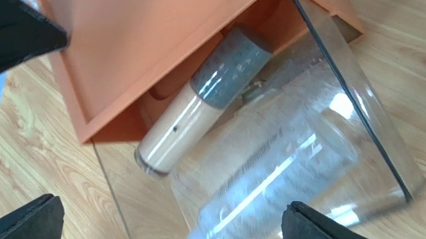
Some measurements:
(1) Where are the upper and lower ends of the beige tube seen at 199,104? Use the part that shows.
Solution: 256,36 and 144,169
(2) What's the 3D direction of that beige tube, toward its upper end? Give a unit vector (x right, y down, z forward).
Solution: (0.61, -0.70, -0.37)
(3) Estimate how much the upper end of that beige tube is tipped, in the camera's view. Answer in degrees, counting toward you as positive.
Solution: 22
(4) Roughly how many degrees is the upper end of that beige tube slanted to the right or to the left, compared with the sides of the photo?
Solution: right by 40 degrees
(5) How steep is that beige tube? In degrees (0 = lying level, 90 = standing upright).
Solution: 1 degree
